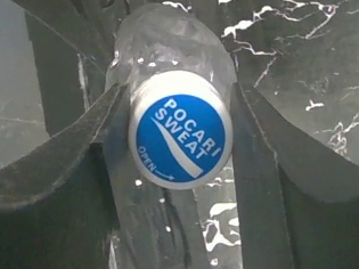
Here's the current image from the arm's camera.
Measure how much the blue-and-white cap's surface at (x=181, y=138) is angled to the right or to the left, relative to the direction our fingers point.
5° right
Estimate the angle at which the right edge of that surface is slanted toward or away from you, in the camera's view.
4° away
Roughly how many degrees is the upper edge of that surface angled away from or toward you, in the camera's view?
24° toward
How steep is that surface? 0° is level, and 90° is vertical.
33°
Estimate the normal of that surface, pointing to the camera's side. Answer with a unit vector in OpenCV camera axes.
[0.06, 0.40, -0.91]
